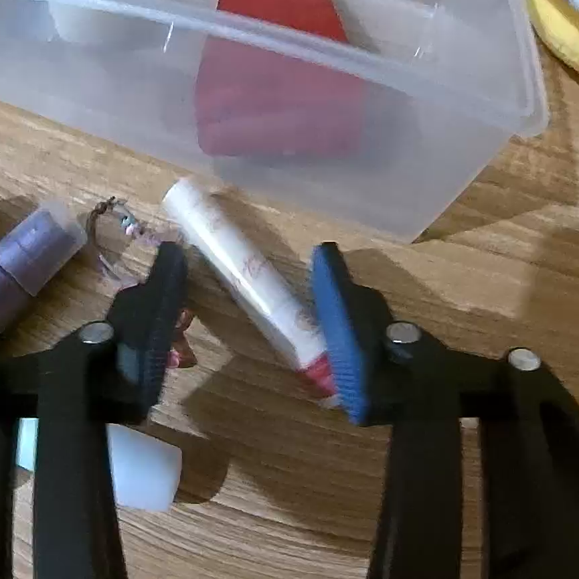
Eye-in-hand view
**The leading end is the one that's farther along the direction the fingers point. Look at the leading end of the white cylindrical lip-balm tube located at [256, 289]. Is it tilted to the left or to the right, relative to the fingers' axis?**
To the left

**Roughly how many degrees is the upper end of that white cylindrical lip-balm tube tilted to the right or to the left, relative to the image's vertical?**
38 degrees to the left

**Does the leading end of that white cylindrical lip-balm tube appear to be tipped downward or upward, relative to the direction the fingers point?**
Upward

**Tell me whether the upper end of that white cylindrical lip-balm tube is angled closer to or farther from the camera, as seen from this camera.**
Farther from the camera

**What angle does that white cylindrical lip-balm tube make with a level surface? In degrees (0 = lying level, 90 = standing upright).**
2 degrees

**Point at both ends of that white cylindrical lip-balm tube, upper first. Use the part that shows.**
[176, 182] and [339, 391]

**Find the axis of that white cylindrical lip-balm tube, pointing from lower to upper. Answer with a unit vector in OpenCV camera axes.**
(-0.62, -0.77, 0.13)

